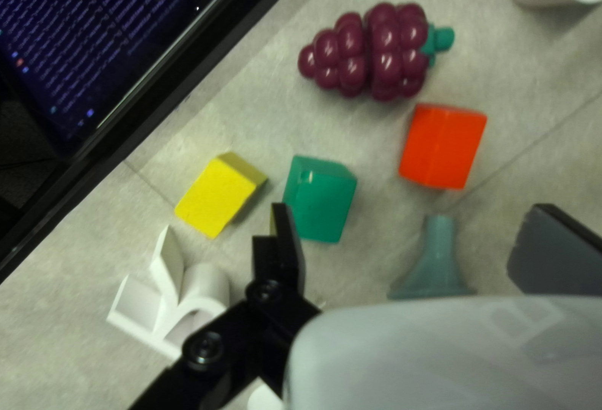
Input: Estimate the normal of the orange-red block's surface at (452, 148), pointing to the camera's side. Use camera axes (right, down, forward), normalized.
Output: (0.10, 0.37, -0.92)
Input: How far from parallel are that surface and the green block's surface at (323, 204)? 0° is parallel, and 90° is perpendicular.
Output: 4°
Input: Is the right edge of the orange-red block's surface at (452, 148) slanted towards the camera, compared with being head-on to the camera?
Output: no
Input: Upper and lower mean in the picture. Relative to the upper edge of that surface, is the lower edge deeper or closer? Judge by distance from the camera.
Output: deeper
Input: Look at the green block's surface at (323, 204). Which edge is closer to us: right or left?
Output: left
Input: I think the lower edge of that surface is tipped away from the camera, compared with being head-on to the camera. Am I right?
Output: yes
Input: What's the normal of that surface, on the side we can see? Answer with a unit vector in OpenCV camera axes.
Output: (0.17, 0.36, -0.92)
